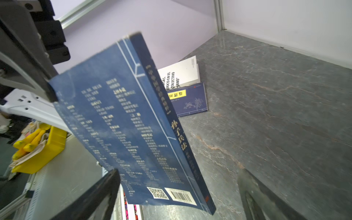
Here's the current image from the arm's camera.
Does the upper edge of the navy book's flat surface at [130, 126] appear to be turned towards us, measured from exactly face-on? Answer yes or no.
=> yes
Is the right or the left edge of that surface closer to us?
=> the right edge
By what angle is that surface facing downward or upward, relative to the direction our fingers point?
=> 5 degrees downward
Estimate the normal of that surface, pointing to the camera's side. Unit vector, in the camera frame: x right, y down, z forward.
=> [-0.31, 0.53, -0.79]
